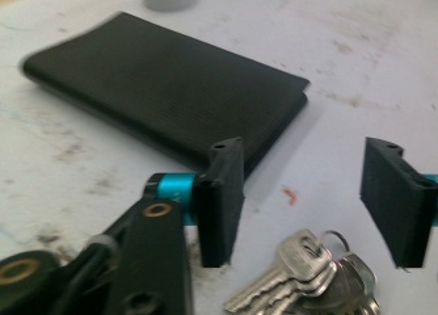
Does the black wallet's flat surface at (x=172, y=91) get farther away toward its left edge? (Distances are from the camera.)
Yes

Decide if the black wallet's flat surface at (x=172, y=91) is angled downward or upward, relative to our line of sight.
Up

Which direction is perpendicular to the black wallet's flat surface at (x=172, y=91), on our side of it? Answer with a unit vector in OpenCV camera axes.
(-0.12, -0.62, -0.78)

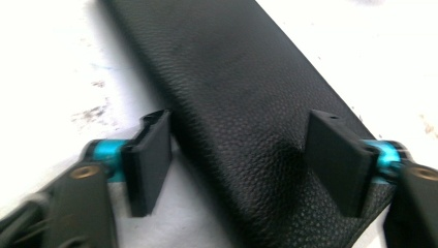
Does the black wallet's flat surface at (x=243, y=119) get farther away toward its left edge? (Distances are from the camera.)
No

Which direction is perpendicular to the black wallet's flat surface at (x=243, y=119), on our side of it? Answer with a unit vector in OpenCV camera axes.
(0.26, -0.44, -0.86)

